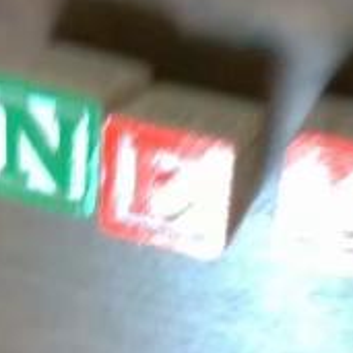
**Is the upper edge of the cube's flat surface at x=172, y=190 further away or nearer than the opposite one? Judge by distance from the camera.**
Nearer

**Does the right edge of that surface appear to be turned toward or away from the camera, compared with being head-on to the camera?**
Toward the camera

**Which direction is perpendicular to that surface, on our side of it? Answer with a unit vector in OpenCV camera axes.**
x=-0.34, y=0.37, z=-0.87

